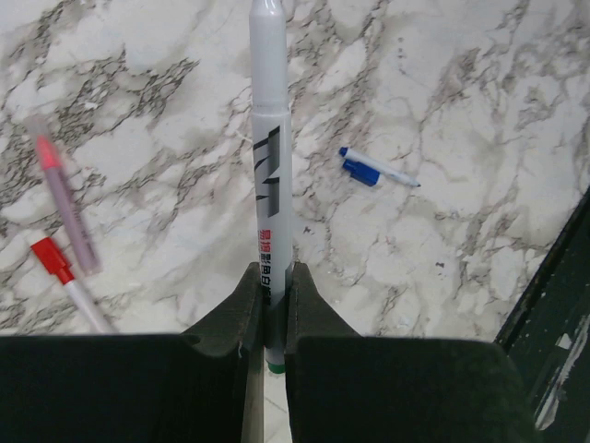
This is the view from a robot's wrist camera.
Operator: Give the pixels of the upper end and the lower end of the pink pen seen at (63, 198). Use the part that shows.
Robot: (32, 116) and (92, 273)
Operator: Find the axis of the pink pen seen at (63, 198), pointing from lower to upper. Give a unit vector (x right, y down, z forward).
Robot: x=-0.38, y=-0.92, z=0.05
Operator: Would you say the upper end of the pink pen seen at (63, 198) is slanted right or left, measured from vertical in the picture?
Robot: Left.
